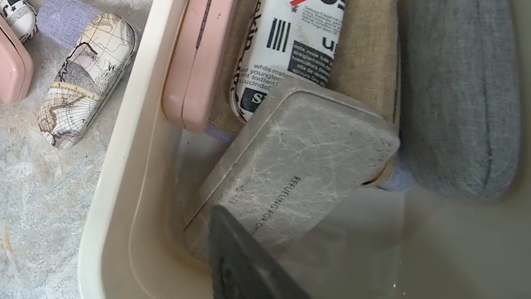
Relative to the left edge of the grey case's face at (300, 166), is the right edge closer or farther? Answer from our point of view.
Farther.

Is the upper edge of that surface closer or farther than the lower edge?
Closer.

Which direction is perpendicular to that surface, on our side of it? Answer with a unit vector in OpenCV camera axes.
(0.17, 0.59, -0.79)

